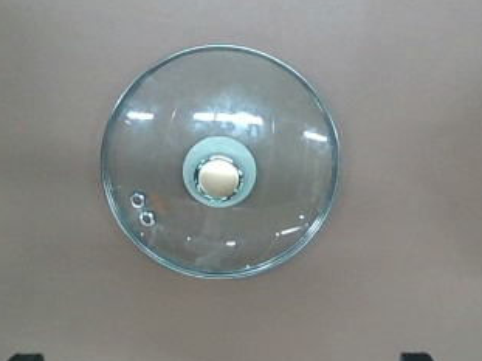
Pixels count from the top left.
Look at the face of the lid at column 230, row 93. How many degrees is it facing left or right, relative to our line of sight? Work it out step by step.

Normal (right, down, forward): x=0.01, y=0.22, z=-0.98
Result: 0 deg

